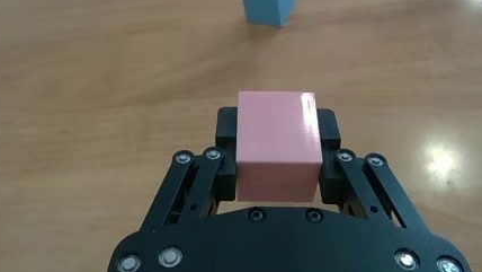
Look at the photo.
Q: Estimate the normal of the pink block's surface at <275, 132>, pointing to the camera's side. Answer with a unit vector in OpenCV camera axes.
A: (0.01, -0.64, -0.77)
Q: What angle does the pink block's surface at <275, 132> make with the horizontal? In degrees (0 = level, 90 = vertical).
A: 11°.
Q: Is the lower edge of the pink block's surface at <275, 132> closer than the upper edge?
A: Yes.
